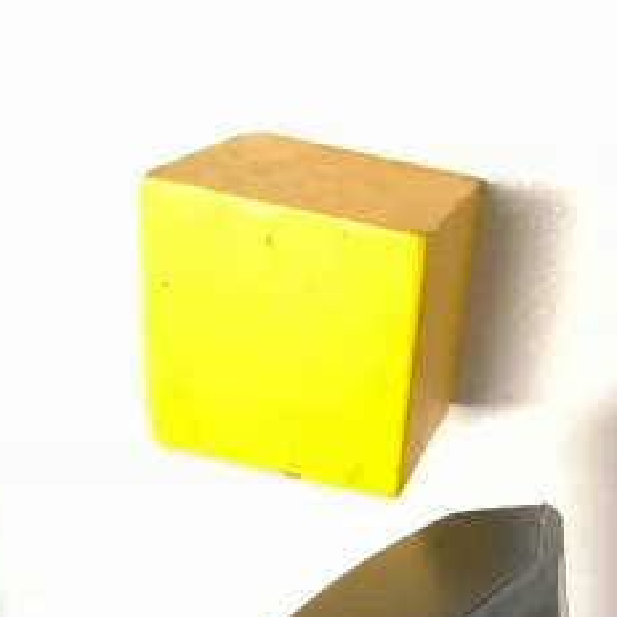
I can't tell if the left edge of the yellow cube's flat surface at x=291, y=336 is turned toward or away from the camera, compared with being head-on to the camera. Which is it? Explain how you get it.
Normal (right, down, forward): [-0.32, 0.27, -0.91]
Result: away
